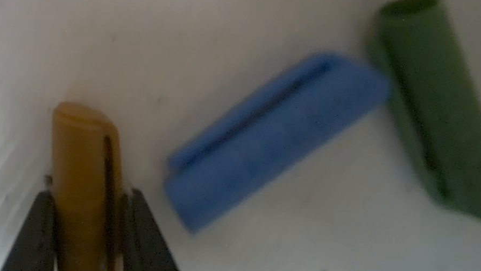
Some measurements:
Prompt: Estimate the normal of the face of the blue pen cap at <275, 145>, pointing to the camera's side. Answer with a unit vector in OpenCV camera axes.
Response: [0.30, 0.31, -0.90]

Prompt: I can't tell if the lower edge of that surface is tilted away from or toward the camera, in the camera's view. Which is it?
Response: Away.

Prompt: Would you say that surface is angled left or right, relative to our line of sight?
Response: Right.

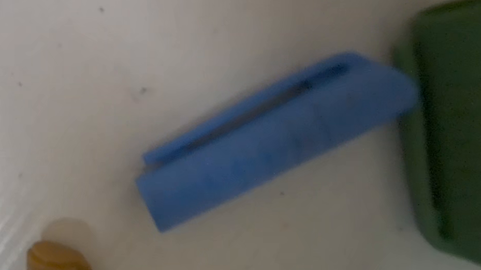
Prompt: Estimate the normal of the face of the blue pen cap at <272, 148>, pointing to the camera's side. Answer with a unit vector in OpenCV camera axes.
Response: [0.39, 0.19, -0.90]

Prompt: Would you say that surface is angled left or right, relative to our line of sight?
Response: Right.

